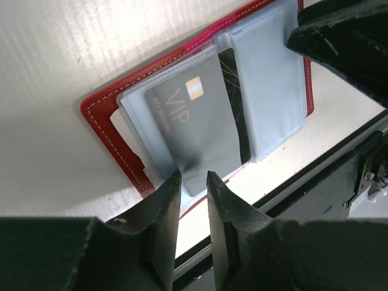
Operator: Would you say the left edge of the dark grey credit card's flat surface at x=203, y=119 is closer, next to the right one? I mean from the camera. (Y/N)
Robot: Y
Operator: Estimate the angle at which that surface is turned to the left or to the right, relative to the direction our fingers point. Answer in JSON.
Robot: {"direction": "right", "degrees": 33}
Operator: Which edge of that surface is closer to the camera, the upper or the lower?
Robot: The upper edge.
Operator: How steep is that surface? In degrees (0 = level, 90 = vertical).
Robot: 3 deg.
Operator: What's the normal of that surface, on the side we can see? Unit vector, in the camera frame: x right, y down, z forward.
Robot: (0.51, 0.36, -0.78)
